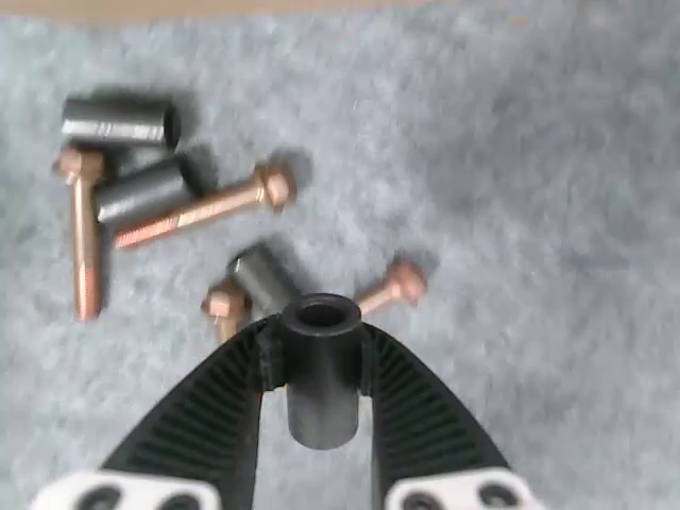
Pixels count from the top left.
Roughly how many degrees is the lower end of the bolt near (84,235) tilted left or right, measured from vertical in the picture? 4° right
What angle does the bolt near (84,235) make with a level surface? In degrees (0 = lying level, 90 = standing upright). 8°
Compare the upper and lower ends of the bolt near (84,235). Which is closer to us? upper
